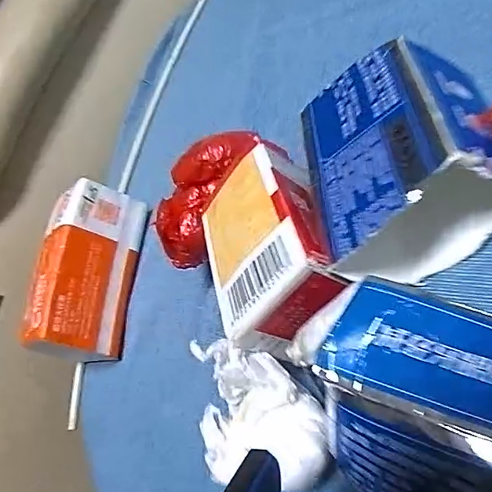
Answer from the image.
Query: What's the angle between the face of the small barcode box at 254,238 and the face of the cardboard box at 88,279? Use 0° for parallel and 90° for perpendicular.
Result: 87 deg.
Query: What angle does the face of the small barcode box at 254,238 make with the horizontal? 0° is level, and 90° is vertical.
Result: 0 deg.
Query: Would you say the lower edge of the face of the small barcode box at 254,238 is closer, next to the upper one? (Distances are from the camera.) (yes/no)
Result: Yes.
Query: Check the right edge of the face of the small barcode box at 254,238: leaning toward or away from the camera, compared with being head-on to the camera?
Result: Toward the camera.
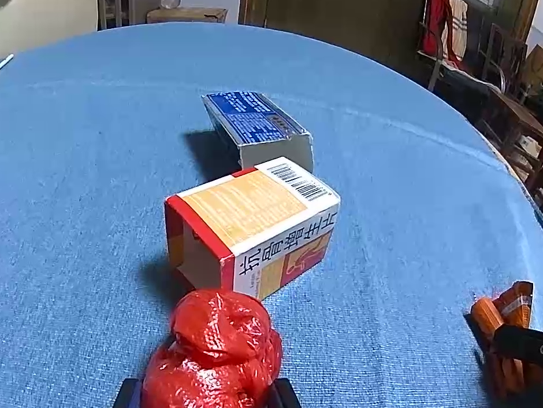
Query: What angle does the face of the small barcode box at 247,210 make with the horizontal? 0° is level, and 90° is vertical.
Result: 2 deg.
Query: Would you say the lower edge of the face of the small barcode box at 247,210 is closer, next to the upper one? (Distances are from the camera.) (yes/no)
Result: Yes.
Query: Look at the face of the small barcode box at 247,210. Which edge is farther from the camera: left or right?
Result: The right edge.
